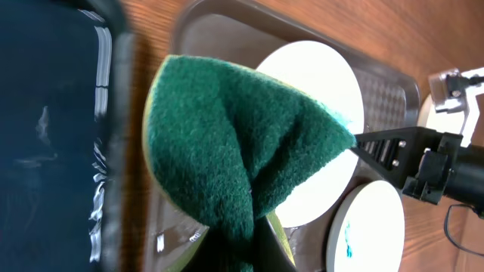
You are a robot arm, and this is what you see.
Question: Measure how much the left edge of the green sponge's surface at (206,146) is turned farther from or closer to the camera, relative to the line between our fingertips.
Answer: Closer to the camera by 5°.

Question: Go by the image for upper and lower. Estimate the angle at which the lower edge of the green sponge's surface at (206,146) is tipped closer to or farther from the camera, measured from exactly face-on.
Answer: Closer to the camera by 7°.

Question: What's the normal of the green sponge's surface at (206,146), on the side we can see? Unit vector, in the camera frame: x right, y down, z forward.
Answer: x=0.09, y=-0.16, z=-0.98

